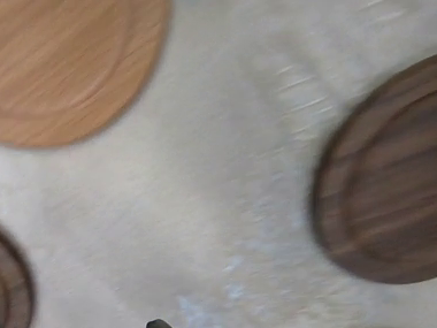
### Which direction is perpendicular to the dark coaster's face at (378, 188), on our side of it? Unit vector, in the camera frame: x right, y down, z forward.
[0.29, 0.28, -0.92]

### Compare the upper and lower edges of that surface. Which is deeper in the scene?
Lower

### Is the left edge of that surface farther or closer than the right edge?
Closer

